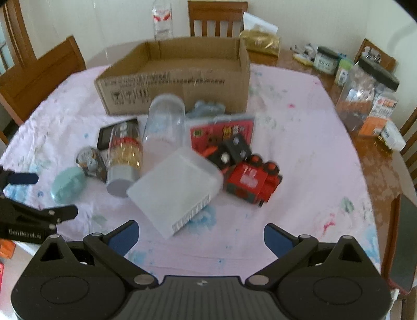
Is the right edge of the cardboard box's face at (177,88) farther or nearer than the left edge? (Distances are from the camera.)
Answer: Nearer.
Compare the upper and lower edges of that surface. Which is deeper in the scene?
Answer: Lower.
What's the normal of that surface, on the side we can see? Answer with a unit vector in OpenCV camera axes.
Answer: (-0.08, 0.75, -0.66)
